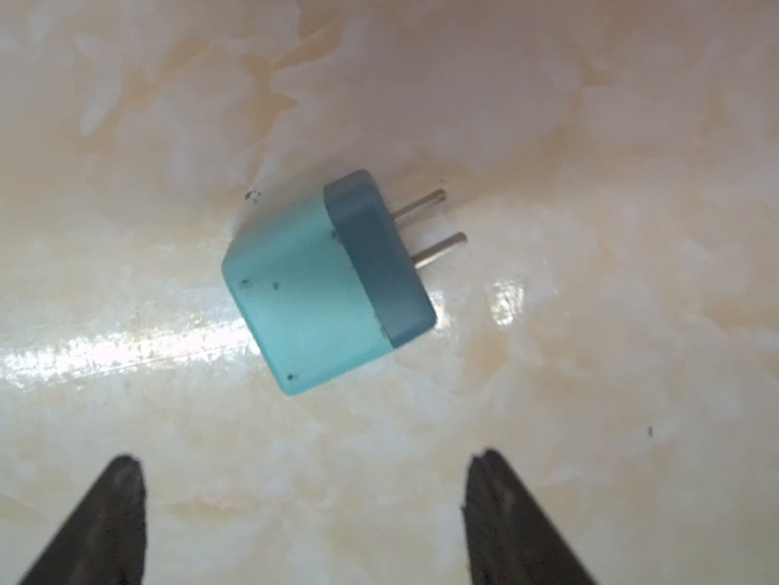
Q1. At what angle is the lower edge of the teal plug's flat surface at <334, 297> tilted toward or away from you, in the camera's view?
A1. 22° away

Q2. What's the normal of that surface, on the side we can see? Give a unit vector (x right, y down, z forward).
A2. [0.11, 0.36, -0.93]

